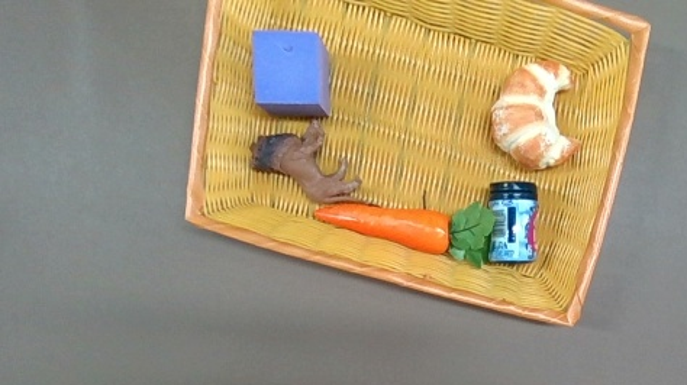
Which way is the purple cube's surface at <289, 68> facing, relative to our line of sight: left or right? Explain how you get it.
Normal (right, down, forward): [-0.16, -0.06, -0.99]
Result: Left.
